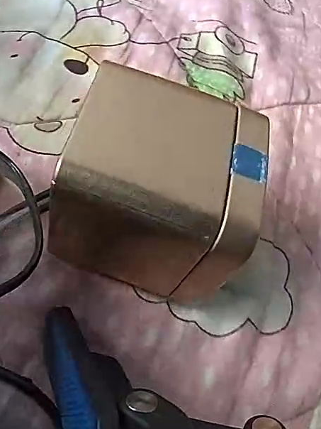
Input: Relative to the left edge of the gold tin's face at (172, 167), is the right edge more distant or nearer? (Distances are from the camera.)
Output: More distant.
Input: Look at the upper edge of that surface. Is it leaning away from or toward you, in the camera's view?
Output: Away.
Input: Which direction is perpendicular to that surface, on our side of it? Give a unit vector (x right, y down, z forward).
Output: [0.25, -0.44, -0.86]
